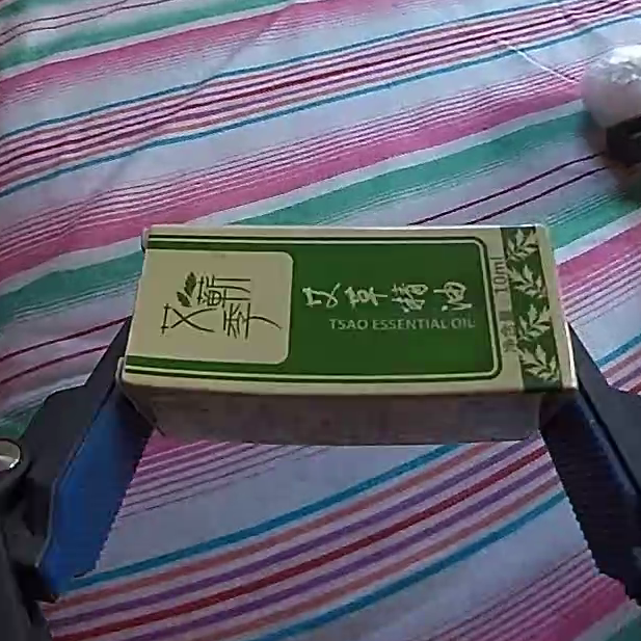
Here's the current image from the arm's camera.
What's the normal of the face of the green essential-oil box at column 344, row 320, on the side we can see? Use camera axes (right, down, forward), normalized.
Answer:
[-0.05, -0.43, -0.90]
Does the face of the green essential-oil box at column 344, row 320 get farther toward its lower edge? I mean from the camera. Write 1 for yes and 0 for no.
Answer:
0
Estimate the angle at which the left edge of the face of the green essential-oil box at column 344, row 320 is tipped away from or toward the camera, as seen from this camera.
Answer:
1° away
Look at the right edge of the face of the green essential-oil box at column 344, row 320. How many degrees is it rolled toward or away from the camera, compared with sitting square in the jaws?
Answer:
2° toward
